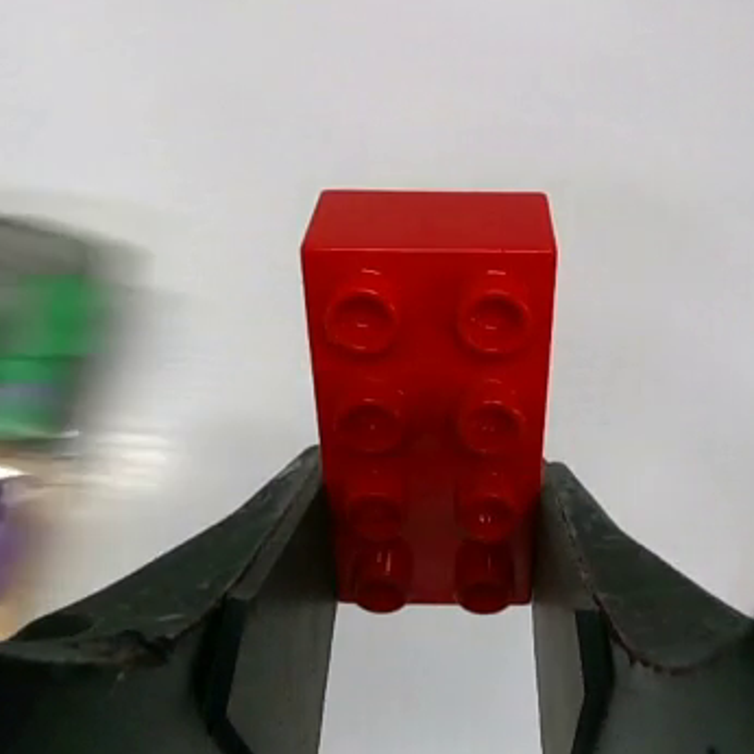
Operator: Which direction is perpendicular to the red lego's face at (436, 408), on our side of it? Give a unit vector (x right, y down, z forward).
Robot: (-0.07, 0.53, -0.85)
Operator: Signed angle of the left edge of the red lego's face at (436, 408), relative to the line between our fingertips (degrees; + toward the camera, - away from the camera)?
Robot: 2
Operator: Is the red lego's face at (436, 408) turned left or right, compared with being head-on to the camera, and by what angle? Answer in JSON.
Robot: {"direction": "left", "degrees": 1}
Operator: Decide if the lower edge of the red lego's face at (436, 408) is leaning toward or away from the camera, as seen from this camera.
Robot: away
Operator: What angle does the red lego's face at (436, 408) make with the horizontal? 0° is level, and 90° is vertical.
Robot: 42°
